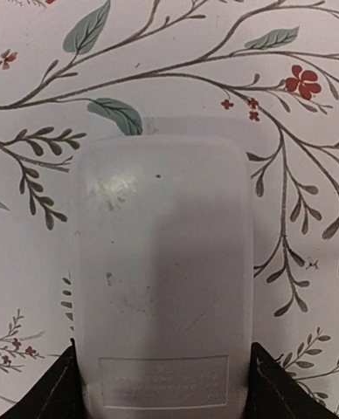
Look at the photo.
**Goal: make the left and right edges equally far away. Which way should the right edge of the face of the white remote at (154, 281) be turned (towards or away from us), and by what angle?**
Turn it away from us by 3 deg.

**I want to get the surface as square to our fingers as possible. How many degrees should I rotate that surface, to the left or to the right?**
Turn it right by 1 deg.

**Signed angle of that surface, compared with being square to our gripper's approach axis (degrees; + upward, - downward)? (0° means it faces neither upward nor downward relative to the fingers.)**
31

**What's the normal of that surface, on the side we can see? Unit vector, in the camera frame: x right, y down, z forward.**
[0.01, -0.09, -1.00]

